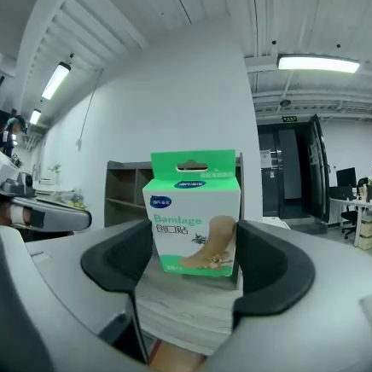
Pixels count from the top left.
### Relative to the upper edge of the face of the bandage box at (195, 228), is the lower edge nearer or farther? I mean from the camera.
Farther

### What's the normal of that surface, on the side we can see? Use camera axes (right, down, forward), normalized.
(-0.13, 0.38, -0.92)

